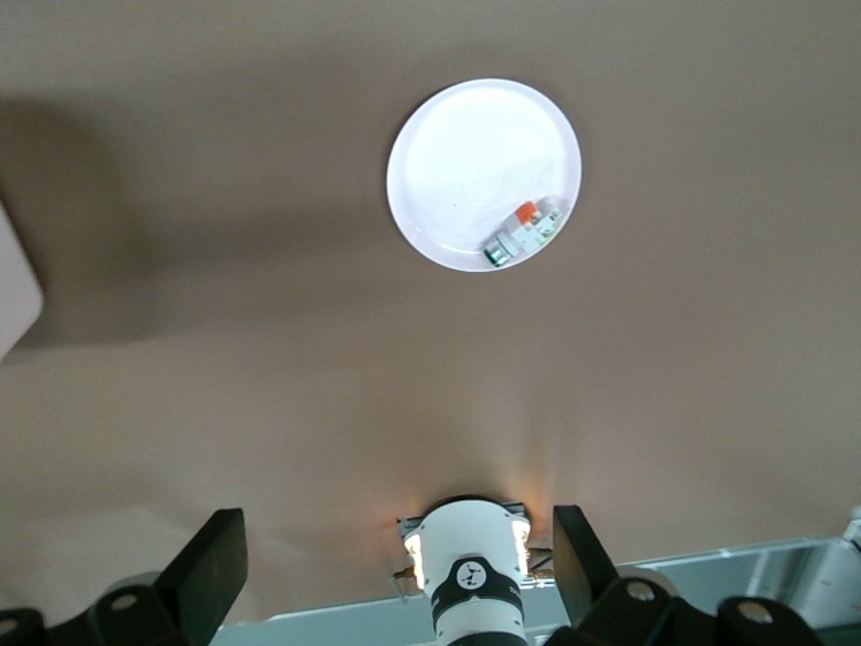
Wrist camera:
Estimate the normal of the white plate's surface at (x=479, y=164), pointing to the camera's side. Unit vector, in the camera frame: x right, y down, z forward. x=0.07, y=0.53, z=-0.85
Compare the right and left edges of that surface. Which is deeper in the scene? The right edge
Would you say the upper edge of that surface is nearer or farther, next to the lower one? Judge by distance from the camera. Nearer
